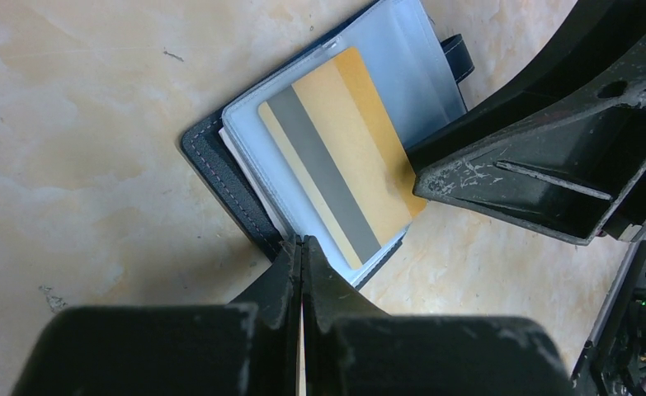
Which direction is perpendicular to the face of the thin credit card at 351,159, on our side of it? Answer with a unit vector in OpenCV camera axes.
(0.52, 0.05, -0.85)

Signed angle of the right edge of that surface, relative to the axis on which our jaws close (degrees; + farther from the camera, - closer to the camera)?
28

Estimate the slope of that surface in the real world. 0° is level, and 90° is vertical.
6°

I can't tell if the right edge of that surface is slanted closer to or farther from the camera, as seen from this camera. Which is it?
farther

